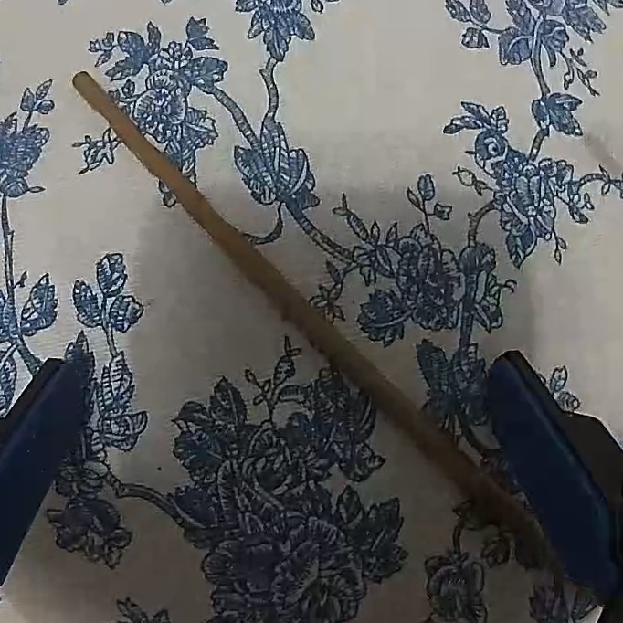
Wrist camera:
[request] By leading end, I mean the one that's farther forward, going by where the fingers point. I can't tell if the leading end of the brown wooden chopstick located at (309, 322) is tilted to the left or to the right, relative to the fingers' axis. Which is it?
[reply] to the left
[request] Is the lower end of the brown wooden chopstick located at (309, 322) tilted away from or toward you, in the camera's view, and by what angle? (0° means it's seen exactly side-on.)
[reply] 9 degrees toward me
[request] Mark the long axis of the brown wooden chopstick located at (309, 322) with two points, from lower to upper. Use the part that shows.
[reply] (552, 555) and (75, 75)
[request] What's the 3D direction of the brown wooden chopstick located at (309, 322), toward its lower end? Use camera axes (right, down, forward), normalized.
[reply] (0.70, 0.71, -0.12)
